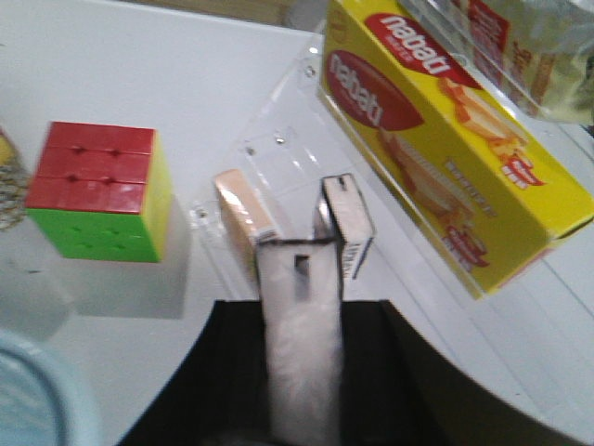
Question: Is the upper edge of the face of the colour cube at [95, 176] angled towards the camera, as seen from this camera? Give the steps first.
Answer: Normal (right, down, forward): (0.11, -0.49, -0.86)
Result: no

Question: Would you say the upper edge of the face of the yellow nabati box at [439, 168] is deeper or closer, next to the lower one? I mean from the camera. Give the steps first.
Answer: Normal (right, down, forward): (-0.86, 0.39, -0.32)
Result: closer

